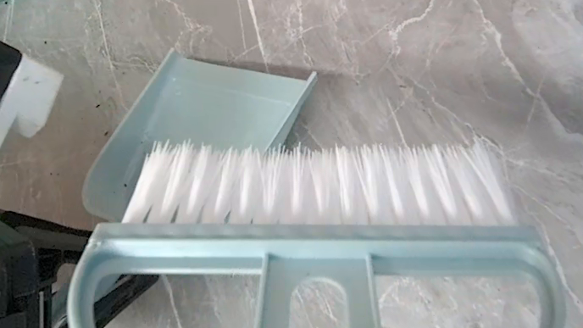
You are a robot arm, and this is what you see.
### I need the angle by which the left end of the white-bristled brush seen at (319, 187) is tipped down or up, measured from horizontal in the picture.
Down by 1 deg

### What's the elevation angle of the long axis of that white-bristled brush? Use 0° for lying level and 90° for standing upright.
20 deg

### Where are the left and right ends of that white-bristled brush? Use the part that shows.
(124, 190) and (514, 184)

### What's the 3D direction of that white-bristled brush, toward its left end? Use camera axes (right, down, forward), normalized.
x=-1.00, y=0.01, z=0.02

